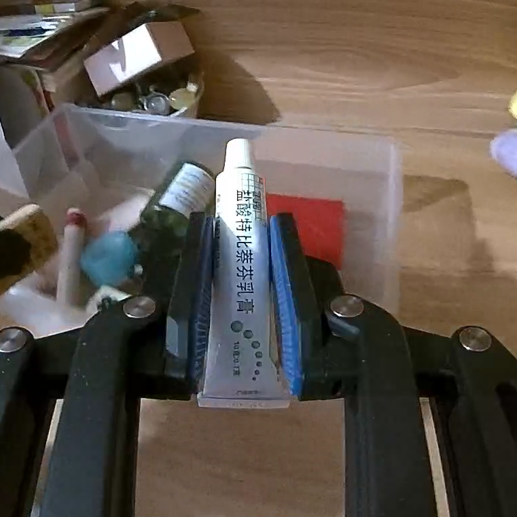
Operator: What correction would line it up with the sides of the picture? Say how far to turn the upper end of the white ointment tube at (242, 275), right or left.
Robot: 0°
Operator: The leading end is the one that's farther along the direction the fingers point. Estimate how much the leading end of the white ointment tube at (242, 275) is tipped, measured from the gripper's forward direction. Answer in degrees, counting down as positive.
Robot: -28
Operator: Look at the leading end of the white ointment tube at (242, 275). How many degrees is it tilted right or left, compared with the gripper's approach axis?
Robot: 0°
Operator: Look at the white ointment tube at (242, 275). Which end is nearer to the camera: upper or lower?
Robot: lower
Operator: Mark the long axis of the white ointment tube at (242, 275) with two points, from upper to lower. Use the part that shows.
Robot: (241, 138) and (243, 409)
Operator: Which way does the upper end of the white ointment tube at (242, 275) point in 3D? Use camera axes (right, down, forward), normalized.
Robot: x=-0.03, y=-0.87, z=0.48
